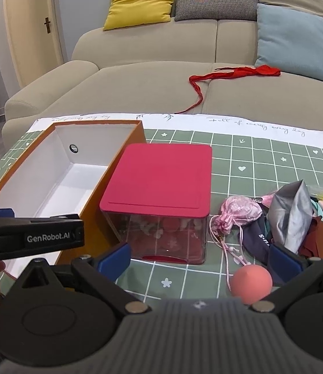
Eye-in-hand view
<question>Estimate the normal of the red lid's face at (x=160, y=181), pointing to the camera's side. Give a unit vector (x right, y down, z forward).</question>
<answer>x=-0.12, y=-0.68, z=-0.73</answer>
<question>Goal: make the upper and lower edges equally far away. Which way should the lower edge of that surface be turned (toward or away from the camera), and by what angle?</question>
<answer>turn it 45° away from the camera</answer>
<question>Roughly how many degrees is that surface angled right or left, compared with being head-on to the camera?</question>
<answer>10° left</answer>
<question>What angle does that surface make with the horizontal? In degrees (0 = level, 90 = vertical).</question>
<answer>1°</answer>
